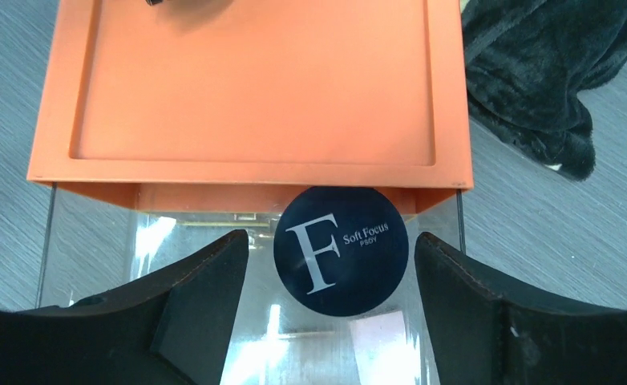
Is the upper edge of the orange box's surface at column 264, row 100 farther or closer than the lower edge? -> Farther.
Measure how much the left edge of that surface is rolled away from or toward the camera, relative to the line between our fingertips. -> 2 degrees toward.
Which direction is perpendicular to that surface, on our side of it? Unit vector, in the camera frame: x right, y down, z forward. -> x=-0.03, y=-0.21, z=-0.98
